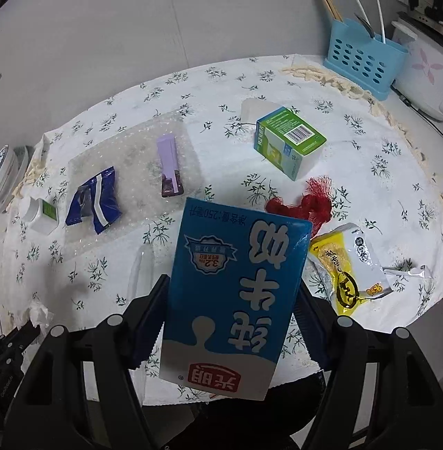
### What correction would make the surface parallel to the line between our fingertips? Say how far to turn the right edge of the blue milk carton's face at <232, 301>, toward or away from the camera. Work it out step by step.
Normal (right, down, forward): [-0.10, -0.08, -0.99]
Line between the fingertips: [1.00, 0.00, -0.05]
Result: turn it 3 deg away from the camera

